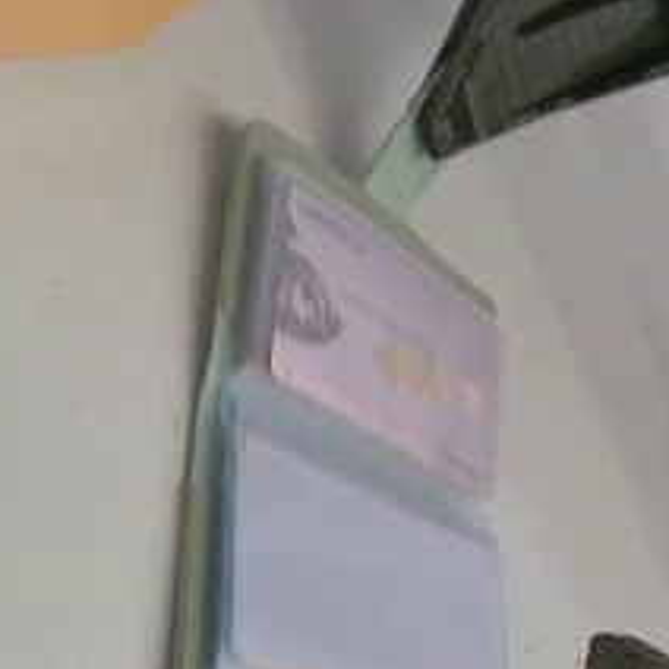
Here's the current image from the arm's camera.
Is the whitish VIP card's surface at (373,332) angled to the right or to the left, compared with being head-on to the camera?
Right
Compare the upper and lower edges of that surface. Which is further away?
Upper
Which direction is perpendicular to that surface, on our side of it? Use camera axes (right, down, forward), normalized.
[0.75, -0.34, -0.57]
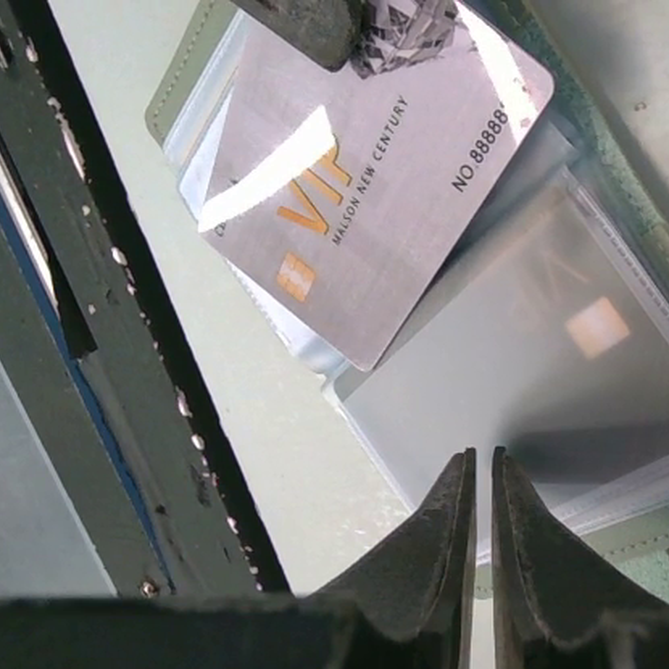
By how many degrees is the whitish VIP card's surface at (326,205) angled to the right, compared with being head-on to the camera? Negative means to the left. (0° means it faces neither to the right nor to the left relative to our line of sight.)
-37
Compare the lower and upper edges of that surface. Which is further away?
Lower
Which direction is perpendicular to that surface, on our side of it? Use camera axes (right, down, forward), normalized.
[-0.57, 0.44, -0.69]
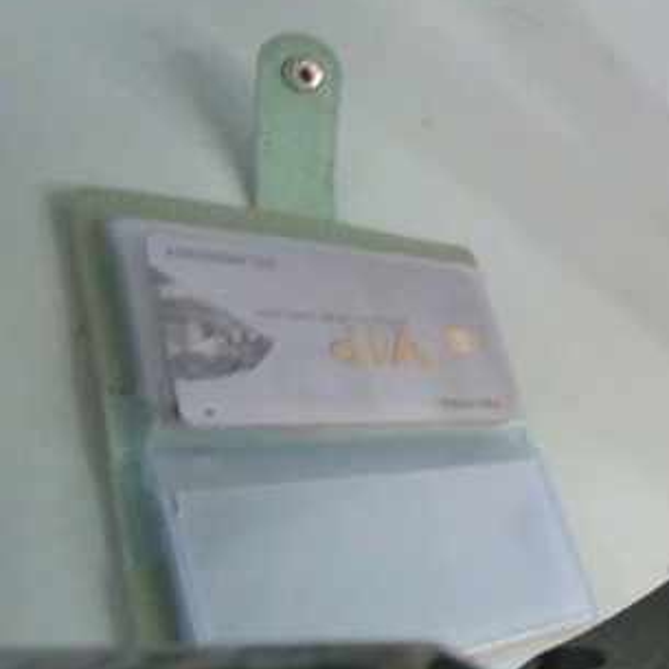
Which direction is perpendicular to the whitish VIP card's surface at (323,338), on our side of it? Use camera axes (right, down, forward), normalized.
[0.39, -0.55, -0.74]
